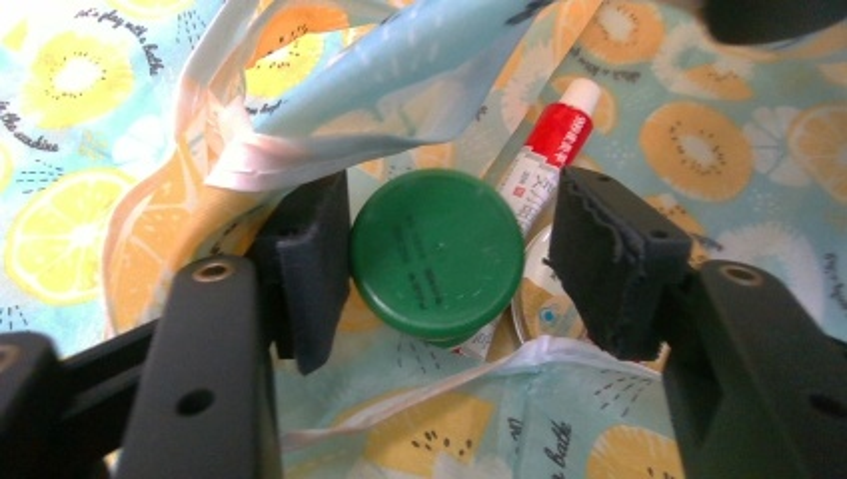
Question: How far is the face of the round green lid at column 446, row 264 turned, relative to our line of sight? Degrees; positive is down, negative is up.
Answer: -13

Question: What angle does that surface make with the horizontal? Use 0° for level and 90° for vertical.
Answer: 3 degrees

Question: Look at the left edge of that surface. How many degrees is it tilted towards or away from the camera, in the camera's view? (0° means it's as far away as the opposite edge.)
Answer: 5 degrees towards the camera

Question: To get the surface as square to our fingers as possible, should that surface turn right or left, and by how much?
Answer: Turn it 2 degrees left

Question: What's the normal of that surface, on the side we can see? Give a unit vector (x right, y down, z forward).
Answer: [0.03, -0.29, -0.96]

